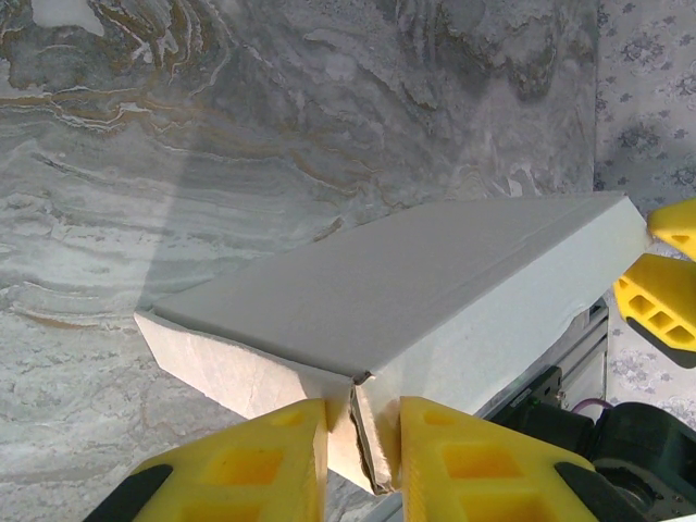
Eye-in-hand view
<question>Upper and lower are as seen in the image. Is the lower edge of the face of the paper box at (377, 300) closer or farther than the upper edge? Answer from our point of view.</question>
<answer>closer</answer>
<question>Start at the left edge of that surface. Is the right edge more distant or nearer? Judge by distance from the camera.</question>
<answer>nearer</answer>
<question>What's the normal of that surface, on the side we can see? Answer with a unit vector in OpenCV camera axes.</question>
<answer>(-0.20, -0.95, -0.26)</answer>
